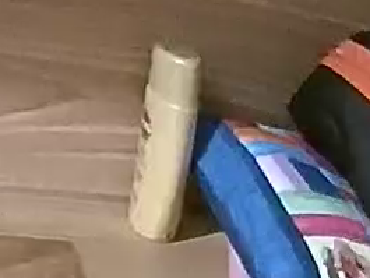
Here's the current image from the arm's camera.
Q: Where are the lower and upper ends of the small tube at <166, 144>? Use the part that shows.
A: <151, 241> and <177, 47>
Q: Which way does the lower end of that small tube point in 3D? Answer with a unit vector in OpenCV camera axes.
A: [-0.16, 0.93, 0.33]
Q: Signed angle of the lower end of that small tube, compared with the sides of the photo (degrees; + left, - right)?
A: 7
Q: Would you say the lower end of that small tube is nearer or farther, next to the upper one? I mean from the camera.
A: Farther.
